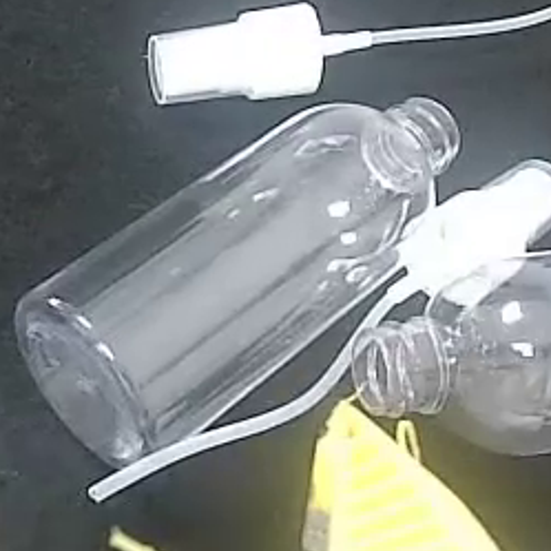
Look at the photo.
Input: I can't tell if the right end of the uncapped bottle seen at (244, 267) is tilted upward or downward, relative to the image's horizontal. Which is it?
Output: upward
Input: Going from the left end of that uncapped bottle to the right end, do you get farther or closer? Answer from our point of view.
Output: farther
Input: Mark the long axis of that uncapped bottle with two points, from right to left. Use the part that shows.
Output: (448, 111) and (54, 413)
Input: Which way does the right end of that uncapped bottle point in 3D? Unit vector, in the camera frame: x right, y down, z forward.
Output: (0.63, -0.51, 0.59)
